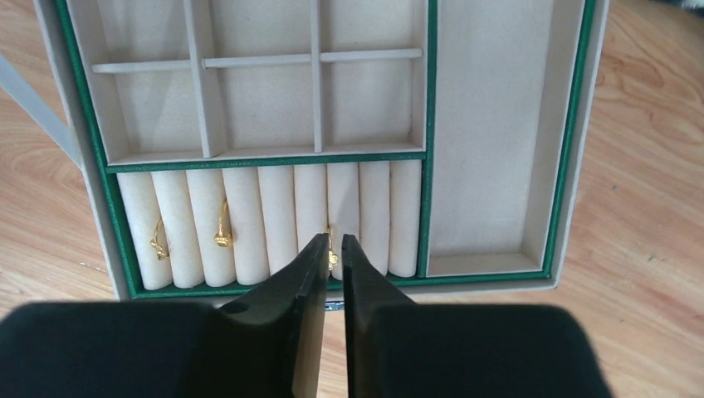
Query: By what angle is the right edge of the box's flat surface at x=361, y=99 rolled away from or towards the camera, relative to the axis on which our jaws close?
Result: 3° away from the camera
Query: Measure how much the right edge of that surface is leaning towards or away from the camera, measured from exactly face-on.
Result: 5° away from the camera
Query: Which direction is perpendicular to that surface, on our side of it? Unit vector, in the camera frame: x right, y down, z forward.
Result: [0.05, 0.34, -0.94]
